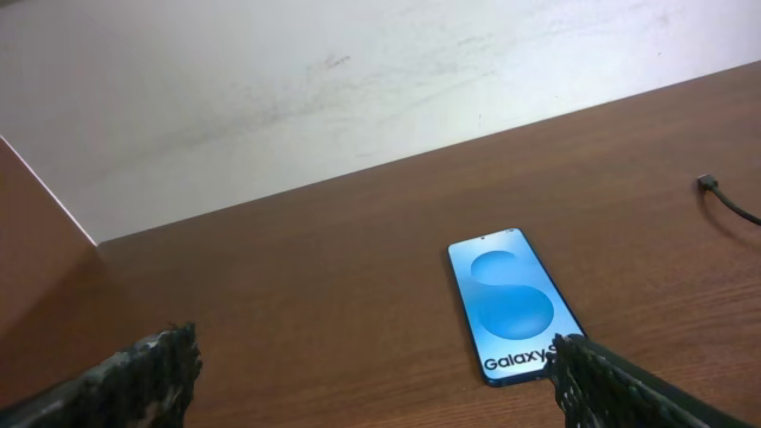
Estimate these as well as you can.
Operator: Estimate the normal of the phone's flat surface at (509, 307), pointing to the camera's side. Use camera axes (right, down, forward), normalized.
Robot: [-0.29, -0.82, -0.49]
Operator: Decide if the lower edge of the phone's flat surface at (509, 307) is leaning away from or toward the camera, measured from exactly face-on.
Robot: Toward the camera
